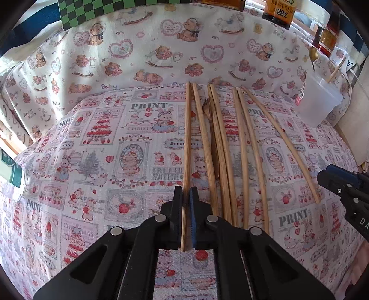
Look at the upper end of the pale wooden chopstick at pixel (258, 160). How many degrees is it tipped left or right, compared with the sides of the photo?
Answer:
left by 11 deg
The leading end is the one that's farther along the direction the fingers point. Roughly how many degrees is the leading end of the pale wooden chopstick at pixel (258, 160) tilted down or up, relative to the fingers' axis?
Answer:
up by 45 deg
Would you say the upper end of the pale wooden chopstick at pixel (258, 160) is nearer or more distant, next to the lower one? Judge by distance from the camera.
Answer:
more distant
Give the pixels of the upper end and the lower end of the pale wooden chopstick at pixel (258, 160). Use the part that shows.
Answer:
(237, 87) and (265, 234)
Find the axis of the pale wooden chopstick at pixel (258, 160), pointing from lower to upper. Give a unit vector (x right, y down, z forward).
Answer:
[0.06, -0.85, 0.52]
